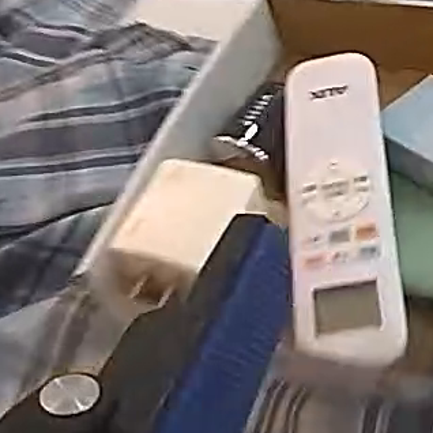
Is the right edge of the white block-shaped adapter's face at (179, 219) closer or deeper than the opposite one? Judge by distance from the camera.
closer

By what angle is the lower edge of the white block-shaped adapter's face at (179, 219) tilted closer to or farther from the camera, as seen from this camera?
closer by 42°

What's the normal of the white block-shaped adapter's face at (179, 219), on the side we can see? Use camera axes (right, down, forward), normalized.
[-0.26, -0.64, -0.72]

